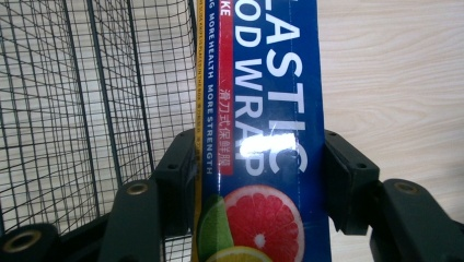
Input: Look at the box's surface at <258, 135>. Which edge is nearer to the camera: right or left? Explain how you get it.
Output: Normal (right, down, forward): x=0.22, y=-0.16, z=-0.96
Result: Left
